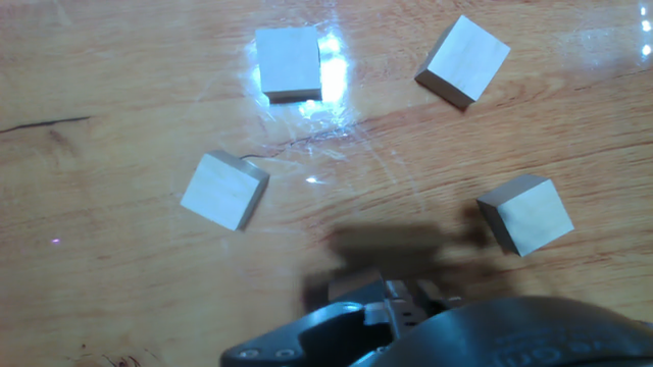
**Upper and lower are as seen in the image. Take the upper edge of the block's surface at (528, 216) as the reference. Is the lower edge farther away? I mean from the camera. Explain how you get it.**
Normal (right, down, forward): (-0.03, 0.11, -0.99)
Result: Yes

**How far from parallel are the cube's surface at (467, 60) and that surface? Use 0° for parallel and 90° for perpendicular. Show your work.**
Normal (right, down, forward): (0.02, 0.08, -1.00)
Other normal: (-0.03, 0.11, -0.99)
Result: 3°

